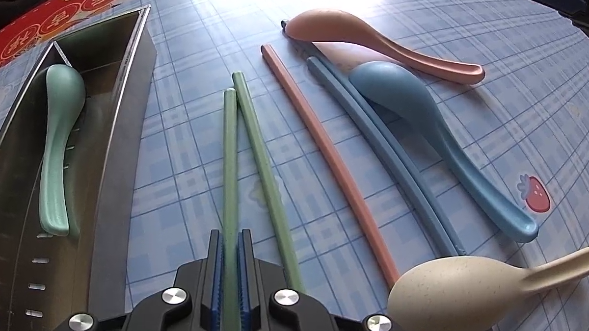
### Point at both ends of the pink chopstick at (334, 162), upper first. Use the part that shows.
(262, 45) and (395, 284)

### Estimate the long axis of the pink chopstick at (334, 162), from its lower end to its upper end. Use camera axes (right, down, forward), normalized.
[-0.38, -0.79, 0.48]

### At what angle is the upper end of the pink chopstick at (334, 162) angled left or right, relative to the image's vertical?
Left by 29 degrees

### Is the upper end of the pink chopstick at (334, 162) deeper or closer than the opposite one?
Deeper

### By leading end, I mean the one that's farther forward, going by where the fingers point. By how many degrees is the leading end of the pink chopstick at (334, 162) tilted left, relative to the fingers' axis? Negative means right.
19

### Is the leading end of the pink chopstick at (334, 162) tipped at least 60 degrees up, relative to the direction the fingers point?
No

